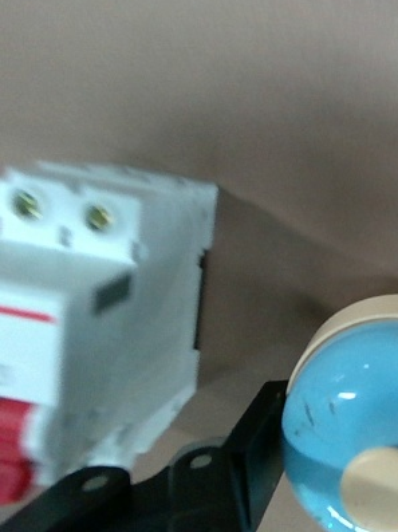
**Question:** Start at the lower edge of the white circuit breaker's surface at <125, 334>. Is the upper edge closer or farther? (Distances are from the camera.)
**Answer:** Closer

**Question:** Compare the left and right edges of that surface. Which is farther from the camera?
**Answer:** The right edge

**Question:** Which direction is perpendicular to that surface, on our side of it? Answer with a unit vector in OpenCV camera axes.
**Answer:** (0.90, 0.20, -0.40)

